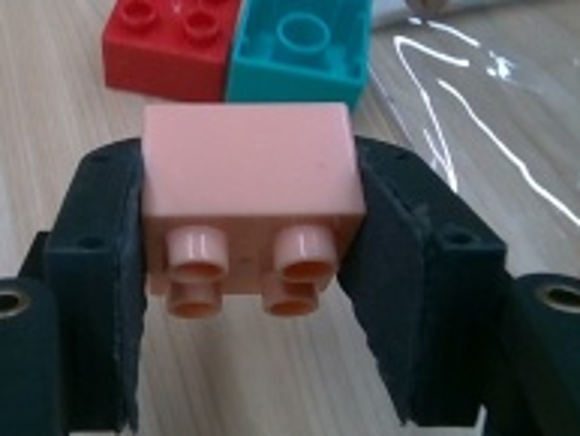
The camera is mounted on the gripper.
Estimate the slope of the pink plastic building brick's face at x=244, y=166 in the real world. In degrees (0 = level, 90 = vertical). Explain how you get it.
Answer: Normal (right, down, forward): (0.13, -0.49, -0.86)
Up: (0.17, -0.49, -0.86)
Result: 3 deg
